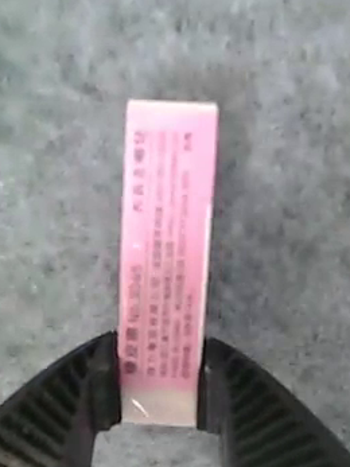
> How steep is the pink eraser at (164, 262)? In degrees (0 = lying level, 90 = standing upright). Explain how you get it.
Ends: upper (170, 100); lower (157, 425)
Axis, lower to upper (right, down, forward): (0.05, -0.97, -0.23)
Up: (-0.06, 0.12, -0.99)
Result: 6°
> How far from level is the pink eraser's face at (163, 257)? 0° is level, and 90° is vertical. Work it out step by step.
Normal (right, down, forward): (-0.11, 0.22, -0.97)
Up: (-0.06, 0.12, -0.99)
Result: 6°
